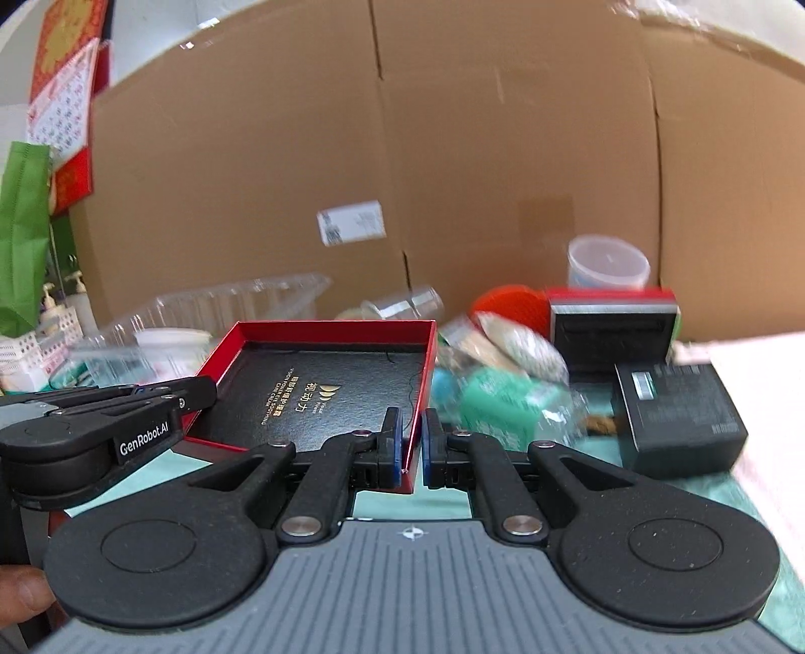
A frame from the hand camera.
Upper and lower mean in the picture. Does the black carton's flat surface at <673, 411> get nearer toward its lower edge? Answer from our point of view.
yep

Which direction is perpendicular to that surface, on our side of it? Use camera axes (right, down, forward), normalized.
[-0.22, -0.86, -0.46]

